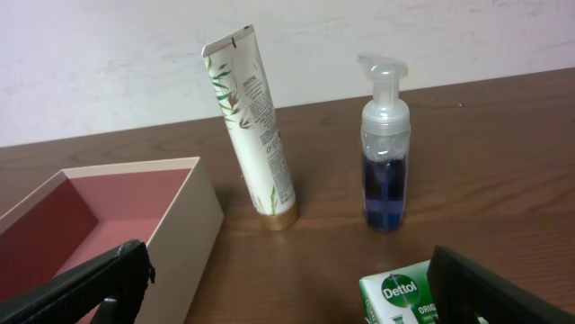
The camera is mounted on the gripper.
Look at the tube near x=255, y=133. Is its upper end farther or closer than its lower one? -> closer
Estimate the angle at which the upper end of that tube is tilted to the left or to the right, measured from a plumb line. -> 0 degrees
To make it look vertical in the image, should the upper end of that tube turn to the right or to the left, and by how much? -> turn it to the right by 15 degrees
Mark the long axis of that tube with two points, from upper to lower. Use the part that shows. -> x=228, y=30 and x=280, y=229
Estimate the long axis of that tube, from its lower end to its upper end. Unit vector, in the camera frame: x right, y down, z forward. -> [-0.18, -0.85, -0.49]
